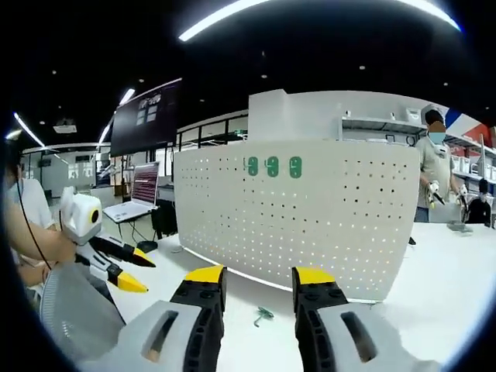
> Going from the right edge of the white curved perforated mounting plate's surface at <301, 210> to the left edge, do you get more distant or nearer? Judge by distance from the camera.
More distant
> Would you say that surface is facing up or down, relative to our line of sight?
Down
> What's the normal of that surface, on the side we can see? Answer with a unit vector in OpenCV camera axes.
(-0.53, 0.09, -0.84)
